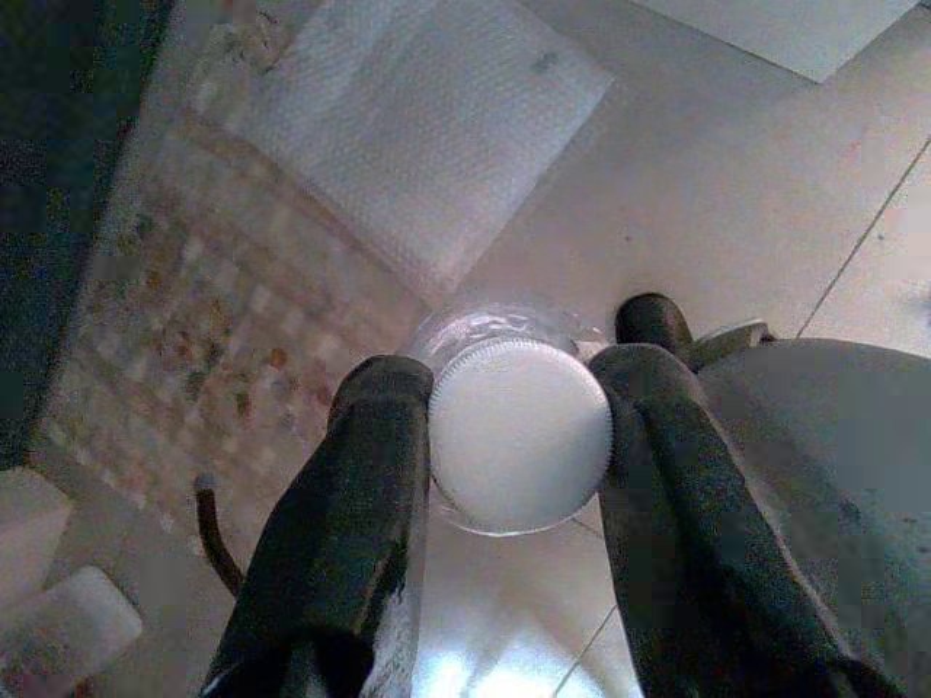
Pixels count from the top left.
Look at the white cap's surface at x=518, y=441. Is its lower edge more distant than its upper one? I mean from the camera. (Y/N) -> Y
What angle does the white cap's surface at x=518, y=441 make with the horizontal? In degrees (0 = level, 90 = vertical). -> 10 degrees
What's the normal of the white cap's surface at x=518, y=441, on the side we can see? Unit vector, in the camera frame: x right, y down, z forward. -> (-0.08, 0.12, -0.99)
